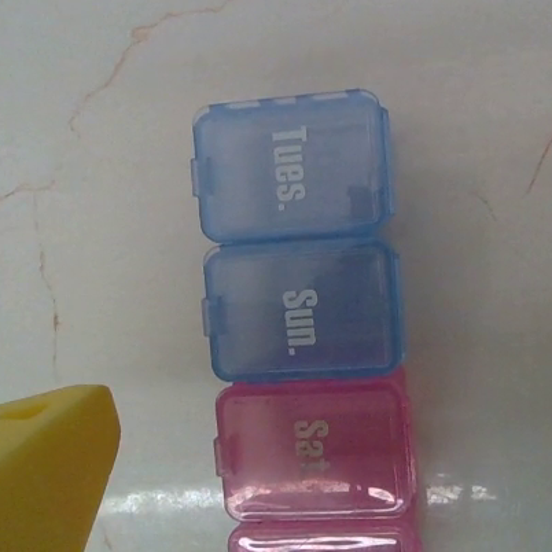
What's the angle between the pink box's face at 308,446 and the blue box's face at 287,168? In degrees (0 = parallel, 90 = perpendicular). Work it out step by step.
Normal (right, down, forward): x=-0.26, y=0.11, z=-0.96
Other normal: x=-0.25, y=0.13, z=-0.96
Result: 1 degree

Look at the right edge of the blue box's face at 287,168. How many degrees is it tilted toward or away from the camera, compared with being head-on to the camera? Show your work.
Normal (right, down, forward): x=-0.25, y=0.13, z=-0.96
Result: 13 degrees toward the camera

